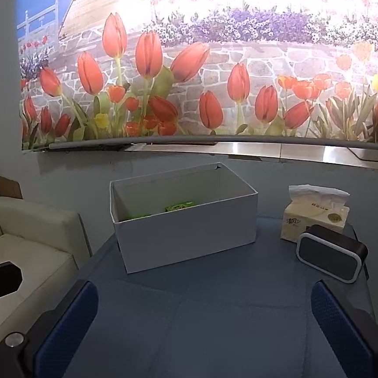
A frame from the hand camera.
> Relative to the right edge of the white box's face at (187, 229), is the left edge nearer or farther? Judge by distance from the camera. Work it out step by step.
Normal (right, down, forward): x=0.31, y=0.38, z=-0.87
Result: nearer
